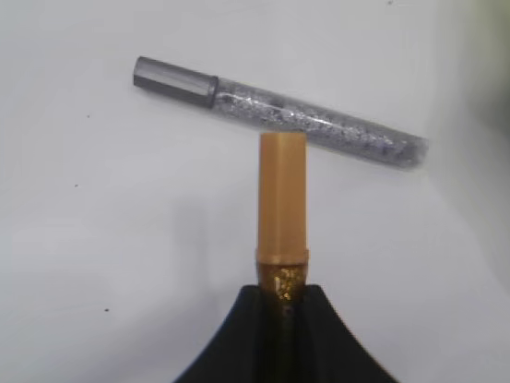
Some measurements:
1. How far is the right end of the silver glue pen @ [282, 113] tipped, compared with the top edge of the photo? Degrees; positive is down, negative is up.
17
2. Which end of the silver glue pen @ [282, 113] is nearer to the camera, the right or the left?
Left.
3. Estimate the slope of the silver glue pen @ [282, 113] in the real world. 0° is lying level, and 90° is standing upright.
1°.
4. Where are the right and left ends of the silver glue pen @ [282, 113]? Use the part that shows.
[423, 157] and [134, 67]
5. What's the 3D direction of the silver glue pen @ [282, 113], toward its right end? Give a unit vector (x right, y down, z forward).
x=0.96, y=0.26, z=0.14
